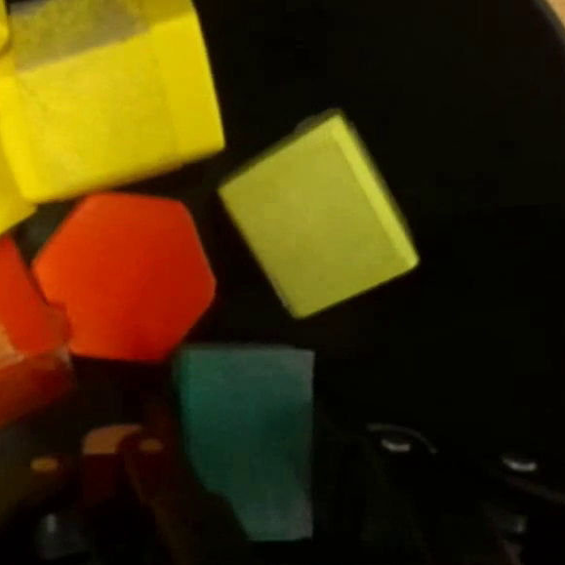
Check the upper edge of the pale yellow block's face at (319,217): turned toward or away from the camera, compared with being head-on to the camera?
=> toward
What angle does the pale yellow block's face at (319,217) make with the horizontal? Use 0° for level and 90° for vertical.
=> 30 degrees
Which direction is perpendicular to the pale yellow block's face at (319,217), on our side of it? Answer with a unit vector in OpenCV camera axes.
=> x=-0.14, y=0.33, z=-0.93
